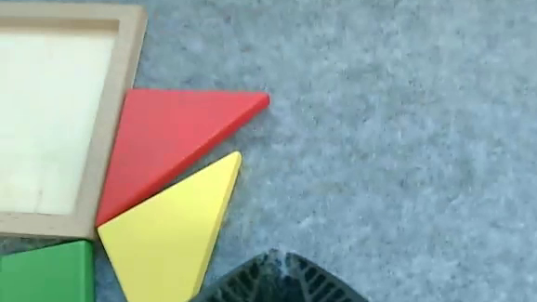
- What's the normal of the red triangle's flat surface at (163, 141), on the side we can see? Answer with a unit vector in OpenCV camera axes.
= (-0.12, -0.41, -0.90)
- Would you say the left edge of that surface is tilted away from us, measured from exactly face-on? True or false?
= True
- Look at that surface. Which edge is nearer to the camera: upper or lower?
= Lower
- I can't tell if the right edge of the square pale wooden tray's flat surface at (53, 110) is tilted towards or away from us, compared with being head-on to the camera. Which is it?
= Towards
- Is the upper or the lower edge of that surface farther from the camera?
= Upper
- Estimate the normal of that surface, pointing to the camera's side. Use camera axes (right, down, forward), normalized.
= (-0.10, -0.42, -0.90)
